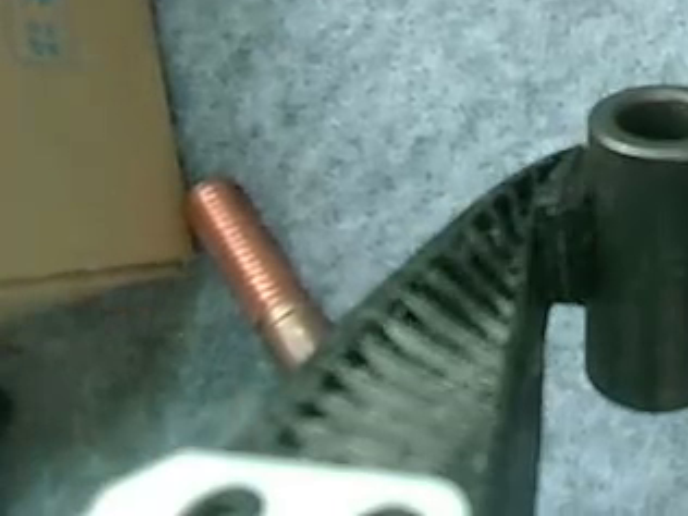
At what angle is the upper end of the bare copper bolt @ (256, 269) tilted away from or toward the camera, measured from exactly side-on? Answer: away by 21°
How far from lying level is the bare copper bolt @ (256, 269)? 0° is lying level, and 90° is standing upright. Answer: 3°
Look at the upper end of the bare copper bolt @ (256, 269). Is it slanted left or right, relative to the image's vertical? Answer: left
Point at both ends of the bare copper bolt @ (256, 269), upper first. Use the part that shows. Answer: (201, 182) and (311, 356)
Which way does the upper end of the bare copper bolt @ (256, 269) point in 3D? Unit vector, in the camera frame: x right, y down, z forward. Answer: (-0.53, -0.78, 0.33)
